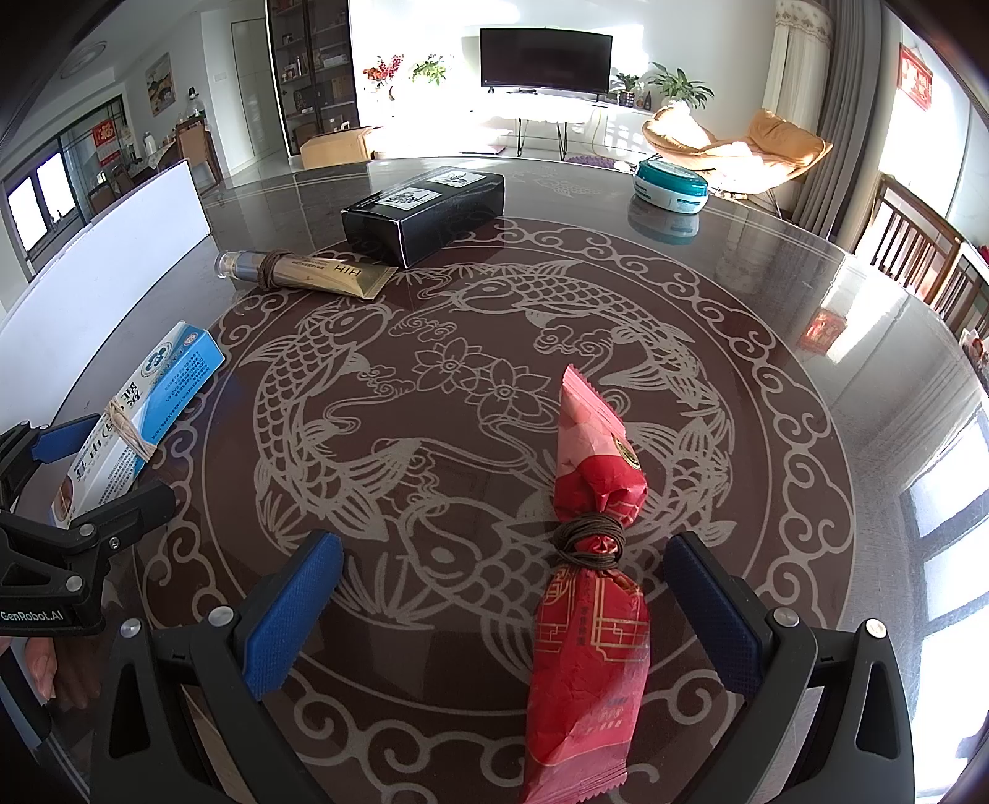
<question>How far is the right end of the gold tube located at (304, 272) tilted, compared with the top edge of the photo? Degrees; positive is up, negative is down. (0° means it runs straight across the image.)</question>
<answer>-7</answer>
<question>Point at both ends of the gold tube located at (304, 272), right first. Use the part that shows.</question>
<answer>(394, 285) and (215, 264)</answer>
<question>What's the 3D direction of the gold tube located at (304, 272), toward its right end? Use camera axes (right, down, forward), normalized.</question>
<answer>(0.97, 0.24, 0.01)</answer>
